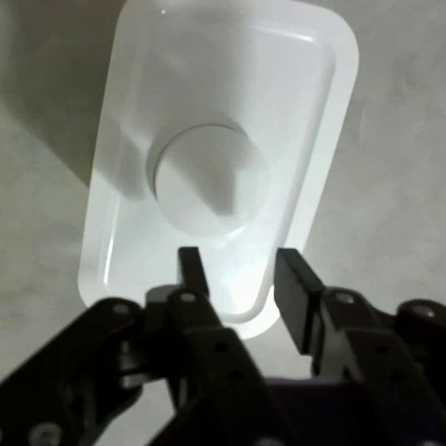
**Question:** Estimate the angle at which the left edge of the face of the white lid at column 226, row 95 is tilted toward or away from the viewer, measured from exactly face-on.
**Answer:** toward by 12 degrees

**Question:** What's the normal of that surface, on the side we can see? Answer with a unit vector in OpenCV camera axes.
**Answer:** [0.20, 0.16, -0.97]

